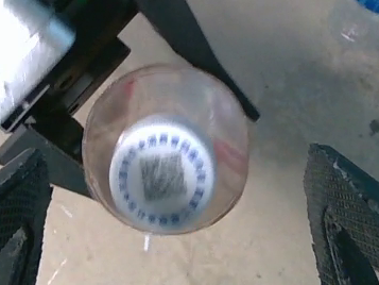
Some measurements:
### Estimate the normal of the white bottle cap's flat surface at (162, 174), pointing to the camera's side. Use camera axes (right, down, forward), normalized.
x=0.03, y=0.19, z=-0.98

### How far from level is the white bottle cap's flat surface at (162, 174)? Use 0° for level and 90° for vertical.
30 degrees

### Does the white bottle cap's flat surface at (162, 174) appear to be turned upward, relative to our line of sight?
no

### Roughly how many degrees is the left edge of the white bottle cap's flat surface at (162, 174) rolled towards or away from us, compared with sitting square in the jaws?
0 degrees

